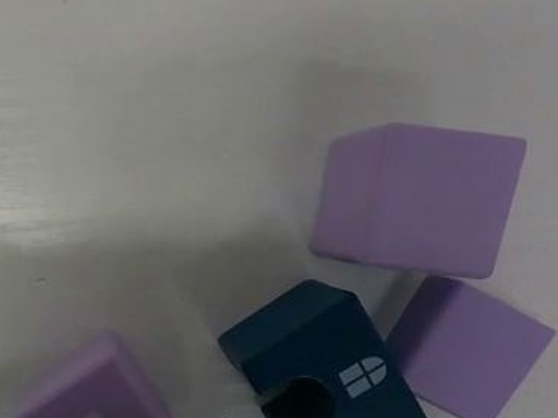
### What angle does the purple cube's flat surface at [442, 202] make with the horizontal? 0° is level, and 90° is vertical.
1°.

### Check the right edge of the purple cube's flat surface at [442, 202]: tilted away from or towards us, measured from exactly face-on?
Away.

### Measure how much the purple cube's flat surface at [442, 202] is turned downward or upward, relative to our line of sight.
Down by 2°.

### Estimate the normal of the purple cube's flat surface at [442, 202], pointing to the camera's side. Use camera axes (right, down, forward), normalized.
(0.29, 0.01, -0.96)

